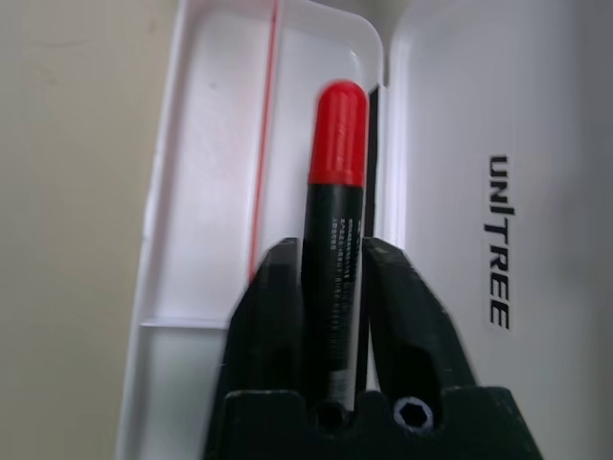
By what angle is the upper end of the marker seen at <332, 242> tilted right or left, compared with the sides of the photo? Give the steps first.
Ends: upper <343, 80>; lower <320, 406>
Result: right by 4°
